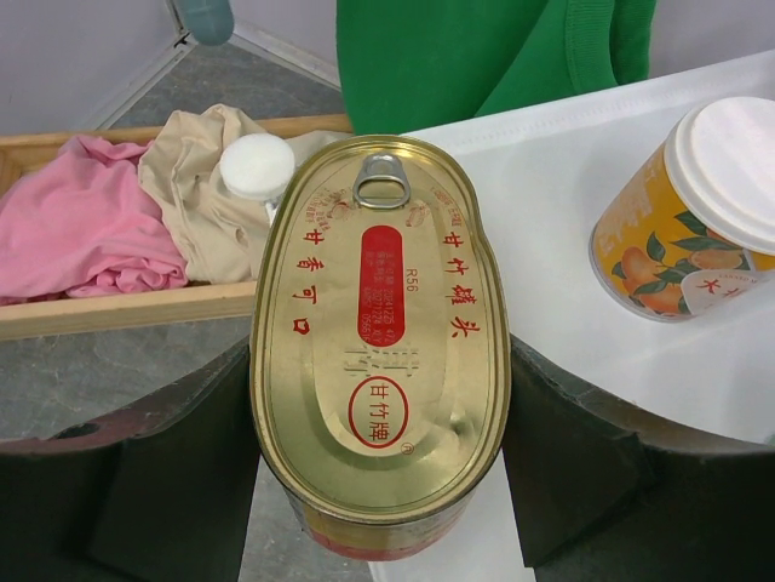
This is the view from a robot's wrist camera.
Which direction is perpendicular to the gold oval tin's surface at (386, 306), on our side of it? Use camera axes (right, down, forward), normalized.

(0.03, -0.38, -0.92)

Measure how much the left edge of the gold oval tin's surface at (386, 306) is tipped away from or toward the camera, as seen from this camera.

2 degrees toward the camera

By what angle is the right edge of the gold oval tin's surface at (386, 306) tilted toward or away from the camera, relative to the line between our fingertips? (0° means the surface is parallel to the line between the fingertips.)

1 degree away from the camera

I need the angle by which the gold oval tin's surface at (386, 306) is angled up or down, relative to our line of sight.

21 degrees up

